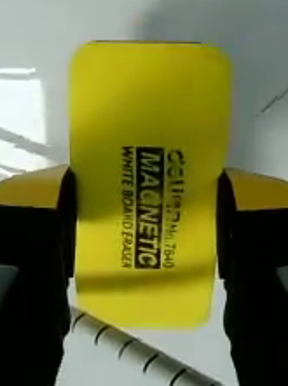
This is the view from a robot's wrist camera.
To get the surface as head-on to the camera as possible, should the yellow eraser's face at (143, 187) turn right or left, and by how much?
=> turn it right by 2 degrees
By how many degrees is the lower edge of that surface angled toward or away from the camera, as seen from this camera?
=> away by 21 degrees
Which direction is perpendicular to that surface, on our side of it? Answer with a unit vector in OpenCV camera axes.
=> x=-0.03, y=0.38, z=-0.93
